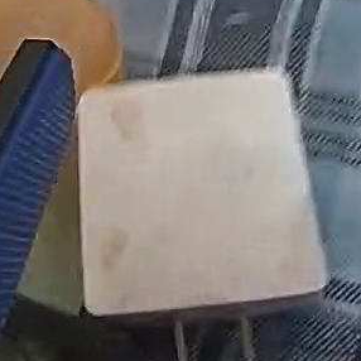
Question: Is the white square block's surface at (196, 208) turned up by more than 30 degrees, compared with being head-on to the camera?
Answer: no

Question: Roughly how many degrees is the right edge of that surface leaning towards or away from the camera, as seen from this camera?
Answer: towards by 6 degrees

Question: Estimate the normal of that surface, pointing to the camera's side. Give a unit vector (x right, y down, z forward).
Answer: [-0.11, -0.30, -0.95]

